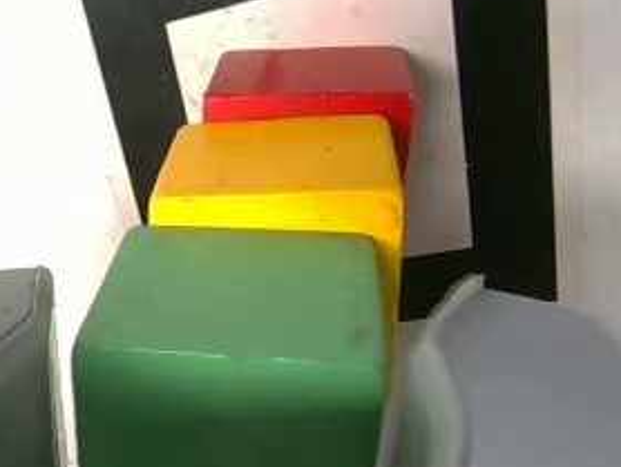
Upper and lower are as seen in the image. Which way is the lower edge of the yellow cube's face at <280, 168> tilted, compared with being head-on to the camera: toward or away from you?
toward
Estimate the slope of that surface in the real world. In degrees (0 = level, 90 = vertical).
88 deg
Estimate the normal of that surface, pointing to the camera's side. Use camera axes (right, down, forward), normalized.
(0.01, -0.90, -0.43)
